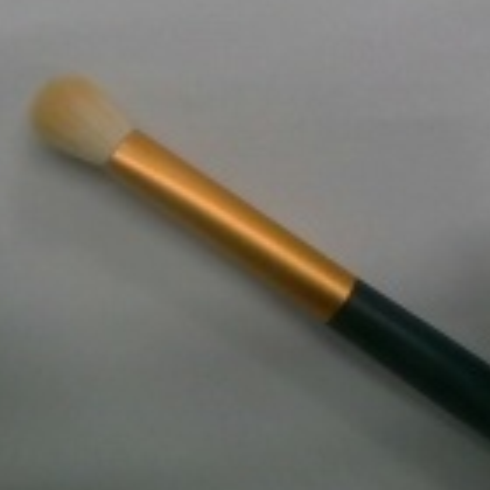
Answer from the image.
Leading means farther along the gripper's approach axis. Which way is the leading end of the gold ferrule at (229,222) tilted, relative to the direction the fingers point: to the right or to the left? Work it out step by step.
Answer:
Ends: left (119,146); right (345,301)
Axis, right to left (right, down, forward): [-0.82, -0.57, 0.00]
Fingers: [-0.13, -0.41, 0.90]
Result: left
